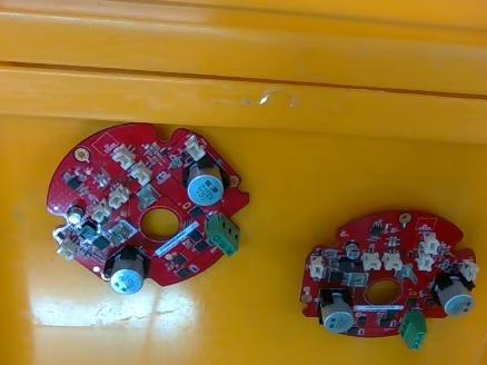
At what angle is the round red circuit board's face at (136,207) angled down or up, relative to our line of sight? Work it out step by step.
Normal (right, down, forward): (0.13, 0.46, -0.88)
Result: Down by 31 degrees
